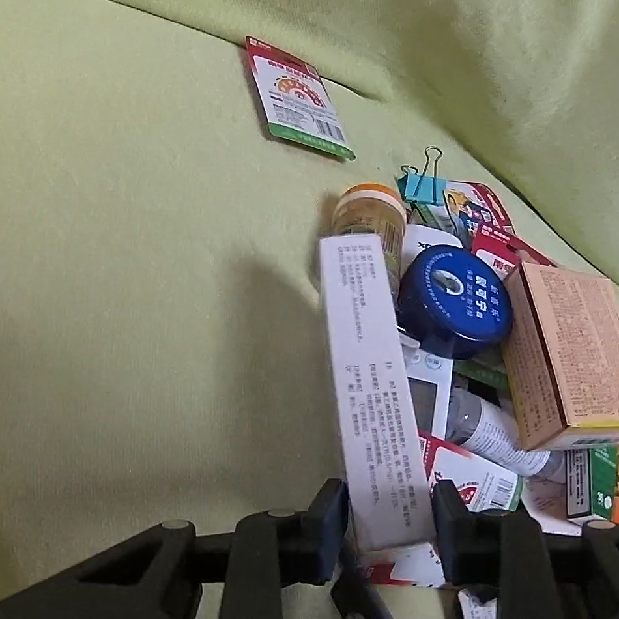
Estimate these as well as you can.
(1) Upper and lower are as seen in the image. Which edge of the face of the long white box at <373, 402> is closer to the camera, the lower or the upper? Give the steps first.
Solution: Normal (right, down, forward): [-0.05, -0.56, -0.83]
Result: The lower edge
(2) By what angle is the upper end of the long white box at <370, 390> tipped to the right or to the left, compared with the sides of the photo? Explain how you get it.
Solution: Ends: upper <346, 233>; lower <397, 548>
Result: To the left by 9°
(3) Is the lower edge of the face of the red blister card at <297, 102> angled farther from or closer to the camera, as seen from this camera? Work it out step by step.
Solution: Normal (right, down, forward): [0.61, -0.46, -0.65]
Result: Closer to the camera
